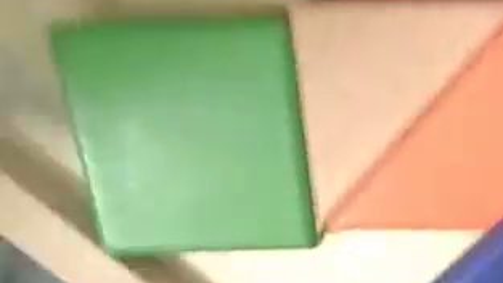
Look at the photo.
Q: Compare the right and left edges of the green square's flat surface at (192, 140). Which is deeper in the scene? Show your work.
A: Normal (right, down, forward): x=-0.27, y=0.21, z=-0.94
Result: The left edge.
